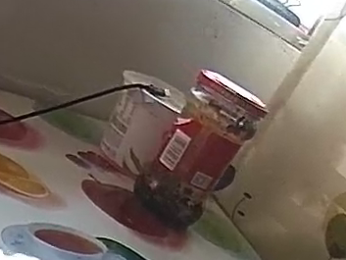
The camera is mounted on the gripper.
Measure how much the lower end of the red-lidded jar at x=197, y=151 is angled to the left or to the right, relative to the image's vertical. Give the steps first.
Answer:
Ends: lower x=155, y=217; upper x=238, y=85
Result: 32 degrees to the left
